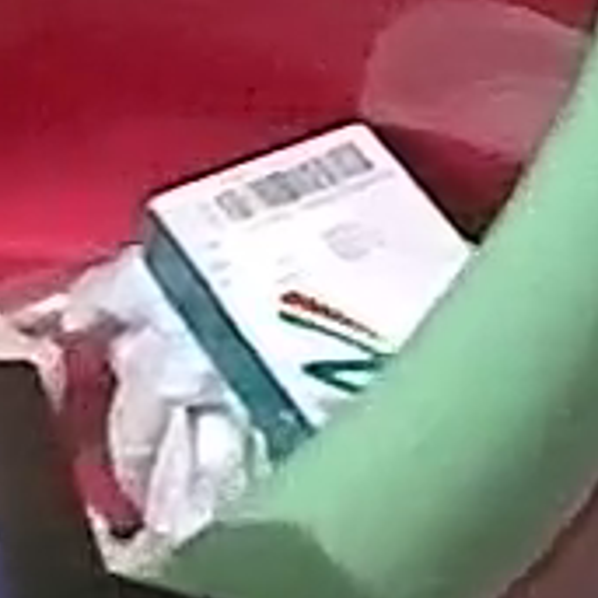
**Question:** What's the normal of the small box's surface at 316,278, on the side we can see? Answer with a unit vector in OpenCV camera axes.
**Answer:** [0.06, -0.60, -0.80]

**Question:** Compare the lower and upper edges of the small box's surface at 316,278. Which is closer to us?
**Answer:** lower

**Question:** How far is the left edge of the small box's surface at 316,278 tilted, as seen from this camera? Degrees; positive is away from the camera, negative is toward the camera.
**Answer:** -5

